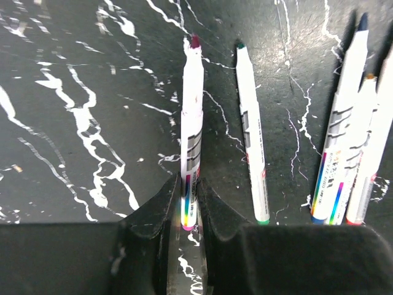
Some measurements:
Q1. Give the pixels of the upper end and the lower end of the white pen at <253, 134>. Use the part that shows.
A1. <241, 43> and <263, 224>

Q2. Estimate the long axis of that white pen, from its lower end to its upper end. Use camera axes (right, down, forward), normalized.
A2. [-0.23, -0.82, -0.52]

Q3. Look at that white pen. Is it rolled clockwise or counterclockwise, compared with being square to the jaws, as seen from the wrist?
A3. Counterclockwise

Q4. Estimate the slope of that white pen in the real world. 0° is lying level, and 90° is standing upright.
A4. 2°

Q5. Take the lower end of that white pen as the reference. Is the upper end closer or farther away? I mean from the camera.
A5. Closer

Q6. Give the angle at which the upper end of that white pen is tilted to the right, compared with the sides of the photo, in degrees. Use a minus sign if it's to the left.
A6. -7

